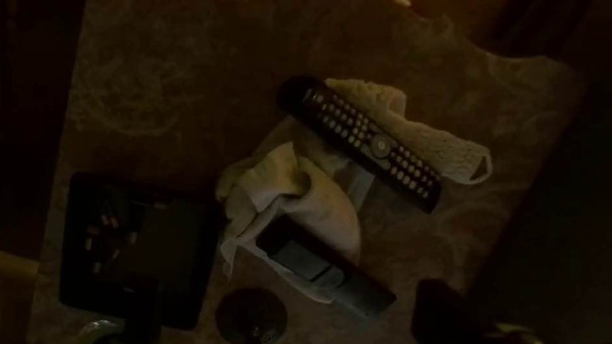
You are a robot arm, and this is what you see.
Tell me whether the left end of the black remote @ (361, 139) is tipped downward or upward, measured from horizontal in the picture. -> up
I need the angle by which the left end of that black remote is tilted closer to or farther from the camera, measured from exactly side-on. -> 24° closer
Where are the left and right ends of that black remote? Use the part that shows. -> (285, 81) and (441, 200)
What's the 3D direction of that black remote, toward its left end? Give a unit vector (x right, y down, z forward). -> (-0.76, -0.55, -0.34)
